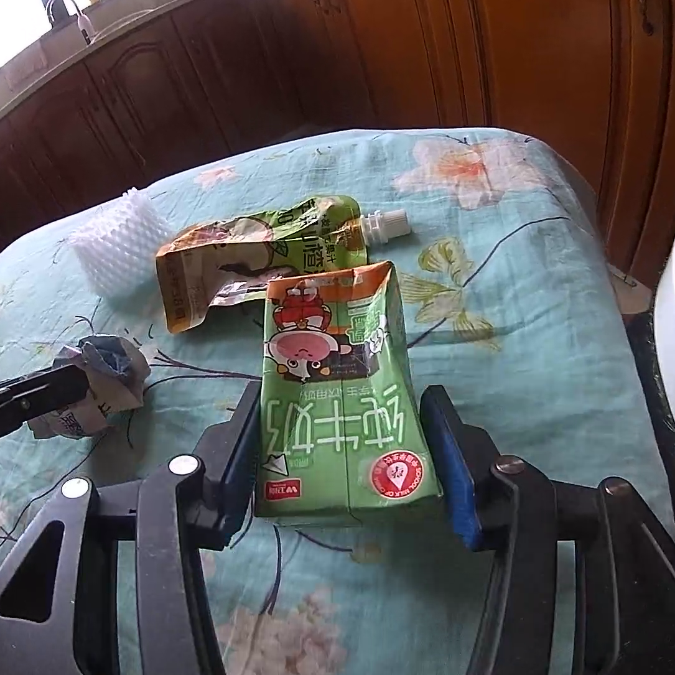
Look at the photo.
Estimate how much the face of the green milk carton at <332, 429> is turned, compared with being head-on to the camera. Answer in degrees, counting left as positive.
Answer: 13
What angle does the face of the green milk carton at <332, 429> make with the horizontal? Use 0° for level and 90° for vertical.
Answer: 6 degrees
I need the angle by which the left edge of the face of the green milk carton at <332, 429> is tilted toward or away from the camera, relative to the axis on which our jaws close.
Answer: 11 degrees away
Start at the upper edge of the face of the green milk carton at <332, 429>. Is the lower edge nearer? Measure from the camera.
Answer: Yes
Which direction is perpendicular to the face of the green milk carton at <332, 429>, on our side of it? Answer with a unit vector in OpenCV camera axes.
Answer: x=-0.20, y=-0.62, z=-0.76
